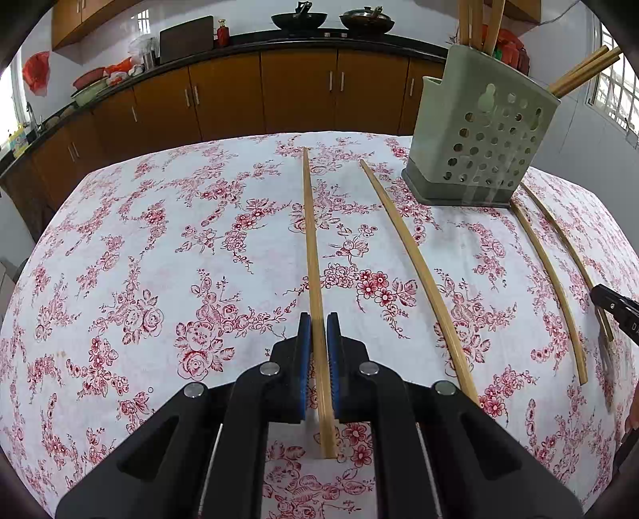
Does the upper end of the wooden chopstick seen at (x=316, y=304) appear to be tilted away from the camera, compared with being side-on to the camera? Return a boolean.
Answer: True
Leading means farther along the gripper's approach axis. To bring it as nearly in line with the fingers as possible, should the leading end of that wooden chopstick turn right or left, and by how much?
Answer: Turn it right by 5 degrees
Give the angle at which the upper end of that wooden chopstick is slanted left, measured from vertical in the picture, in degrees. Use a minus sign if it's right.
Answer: 5
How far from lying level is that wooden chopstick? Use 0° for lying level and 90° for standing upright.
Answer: 3 degrees
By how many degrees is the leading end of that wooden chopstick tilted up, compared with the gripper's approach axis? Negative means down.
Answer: 34
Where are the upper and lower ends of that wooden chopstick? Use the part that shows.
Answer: (x=304, y=147) and (x=329, y=458)
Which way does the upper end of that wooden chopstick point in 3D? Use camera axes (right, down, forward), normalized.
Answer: (-0.08, -0.75, 0.65)
